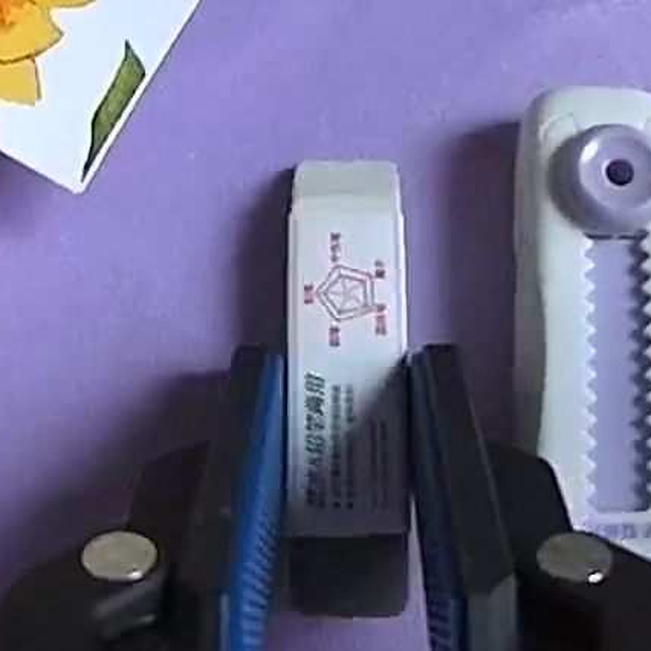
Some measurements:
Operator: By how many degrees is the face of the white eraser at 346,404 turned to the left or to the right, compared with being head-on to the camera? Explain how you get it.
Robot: Normal (right, down, forward): x=-0.05, y=-0.22, z=-0.97
Result: To the left by 2 deg
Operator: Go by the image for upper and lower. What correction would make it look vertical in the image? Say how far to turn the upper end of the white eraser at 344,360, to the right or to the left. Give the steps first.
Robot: Ends: upper 341,160; lower 348,560
Result: Turn it to the right by 1 deg
